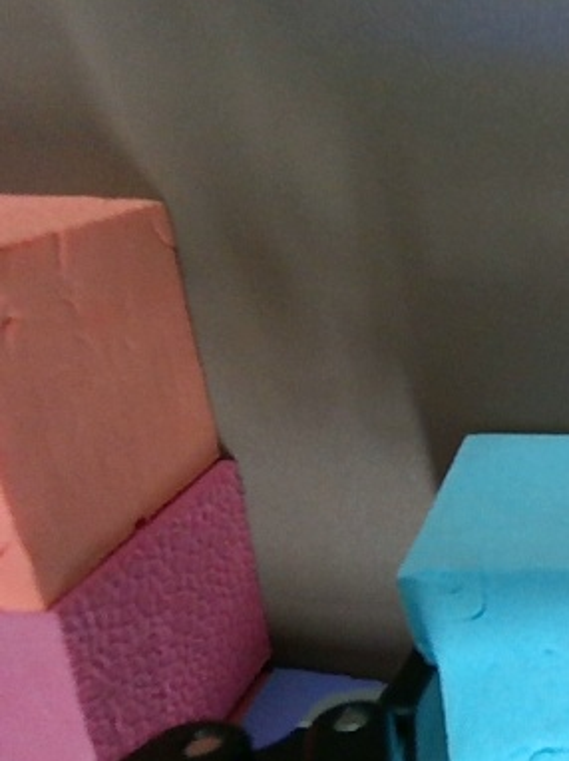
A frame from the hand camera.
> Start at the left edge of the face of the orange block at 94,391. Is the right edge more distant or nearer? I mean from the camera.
more distant
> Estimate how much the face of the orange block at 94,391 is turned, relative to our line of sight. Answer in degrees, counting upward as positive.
1
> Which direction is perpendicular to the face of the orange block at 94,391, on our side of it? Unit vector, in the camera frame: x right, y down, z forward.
(0.89, -0.02, -0.46)
